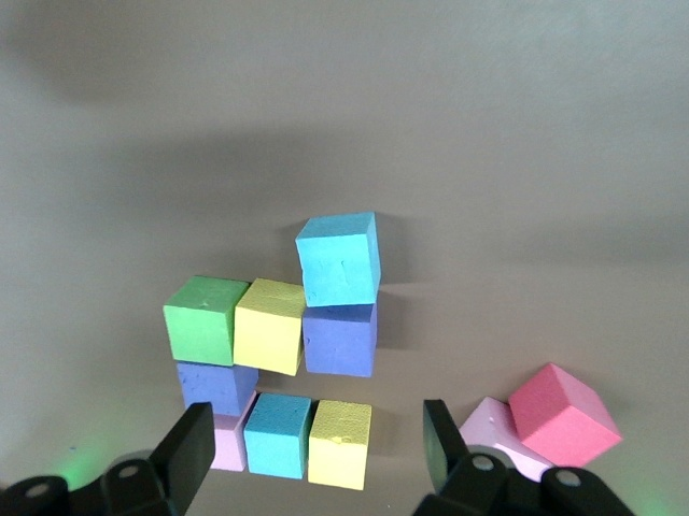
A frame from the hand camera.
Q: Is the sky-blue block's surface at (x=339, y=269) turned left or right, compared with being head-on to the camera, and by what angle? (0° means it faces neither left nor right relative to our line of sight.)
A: 10° left
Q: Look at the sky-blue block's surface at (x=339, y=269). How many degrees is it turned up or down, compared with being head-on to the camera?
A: 25° down
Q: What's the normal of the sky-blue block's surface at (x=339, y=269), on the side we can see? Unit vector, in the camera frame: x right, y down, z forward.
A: [-0.15, 0.40, -0.91]
